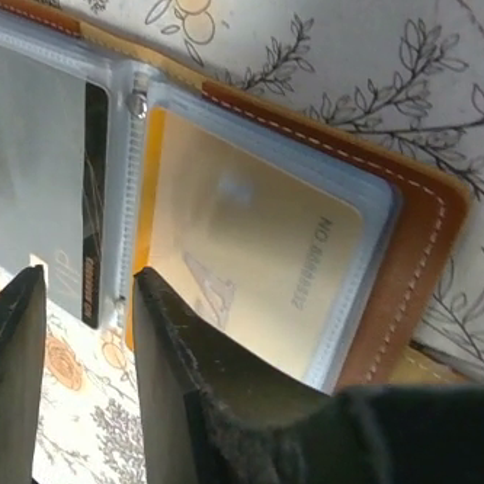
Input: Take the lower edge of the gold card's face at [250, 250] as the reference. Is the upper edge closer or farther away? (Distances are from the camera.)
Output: closer
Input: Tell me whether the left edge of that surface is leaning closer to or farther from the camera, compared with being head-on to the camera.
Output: farther from the camera
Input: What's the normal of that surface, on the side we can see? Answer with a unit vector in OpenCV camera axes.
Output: x=-0.56, y=0.43, z=-0.71
